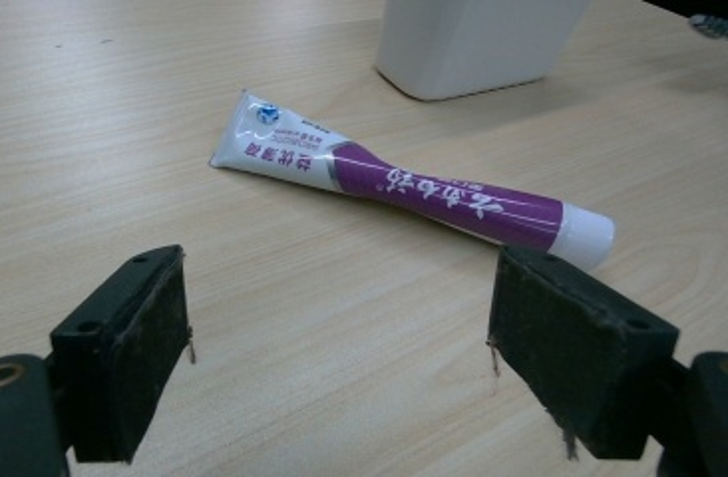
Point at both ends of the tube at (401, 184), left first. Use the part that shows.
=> (219, 126) and (609, 250)
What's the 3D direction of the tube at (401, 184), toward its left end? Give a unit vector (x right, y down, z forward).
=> [-0.94, -0.33, 0.11]
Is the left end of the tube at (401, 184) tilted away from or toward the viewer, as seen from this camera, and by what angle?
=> 5 deg away
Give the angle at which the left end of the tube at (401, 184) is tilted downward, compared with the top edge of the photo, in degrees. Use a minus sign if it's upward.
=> -18
